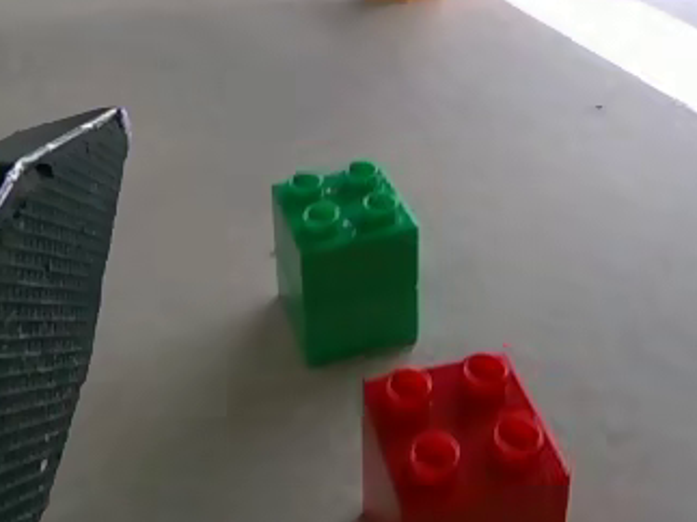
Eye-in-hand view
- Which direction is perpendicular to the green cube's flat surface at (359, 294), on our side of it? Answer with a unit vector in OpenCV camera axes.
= [0.26, 0.62, -0.74]
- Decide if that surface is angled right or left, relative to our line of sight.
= right
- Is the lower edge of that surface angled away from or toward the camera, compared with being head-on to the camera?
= away
